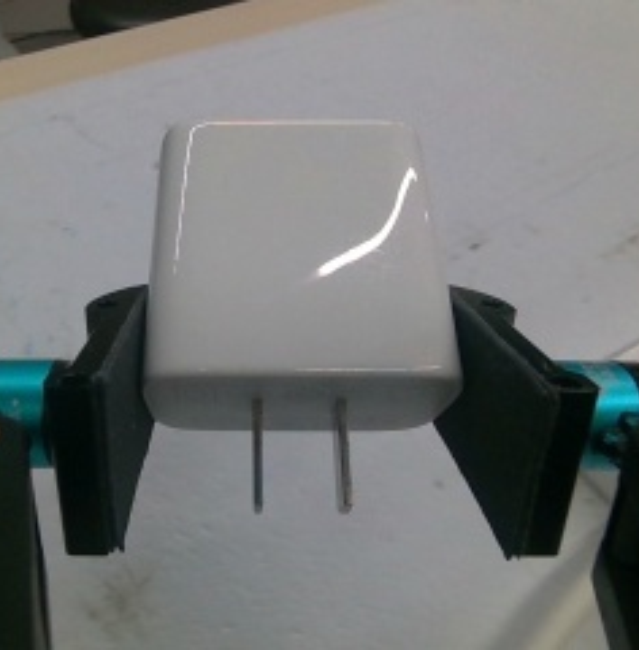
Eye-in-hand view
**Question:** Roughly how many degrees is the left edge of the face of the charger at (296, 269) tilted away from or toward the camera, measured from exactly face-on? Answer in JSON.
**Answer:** {"direction": "toward", "degrees": 5}

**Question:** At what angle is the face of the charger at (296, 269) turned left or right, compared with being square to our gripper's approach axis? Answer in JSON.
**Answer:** {"direction": "none", "degrees": 0}

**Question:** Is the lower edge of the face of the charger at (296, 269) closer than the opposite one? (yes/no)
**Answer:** yes

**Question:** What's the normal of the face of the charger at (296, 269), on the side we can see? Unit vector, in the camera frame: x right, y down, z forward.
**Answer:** x=0.12, y=-0.44, z=-0.89

